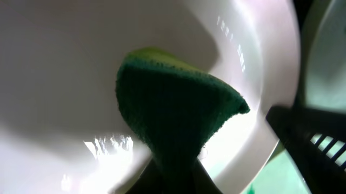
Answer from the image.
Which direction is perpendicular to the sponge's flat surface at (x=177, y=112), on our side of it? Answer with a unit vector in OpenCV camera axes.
(0.03, 0.01, -1.00)
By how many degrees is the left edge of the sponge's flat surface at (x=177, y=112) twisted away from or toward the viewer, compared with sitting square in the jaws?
Toward the viewer by 2°
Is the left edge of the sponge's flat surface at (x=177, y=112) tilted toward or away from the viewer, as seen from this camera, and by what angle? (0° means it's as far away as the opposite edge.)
Toward the viewer by 3°
